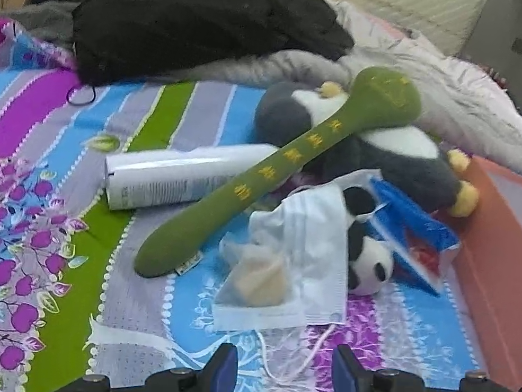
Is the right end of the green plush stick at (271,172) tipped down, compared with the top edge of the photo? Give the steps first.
Ends: right (410,80); left (136,272)
Result: No.

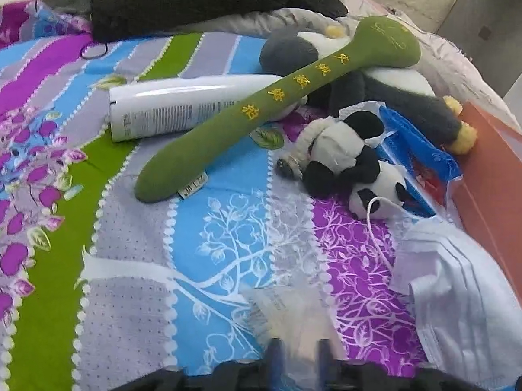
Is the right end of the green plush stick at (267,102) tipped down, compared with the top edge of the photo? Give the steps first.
Ends: right (410,28); left (138,200)
Result: No.

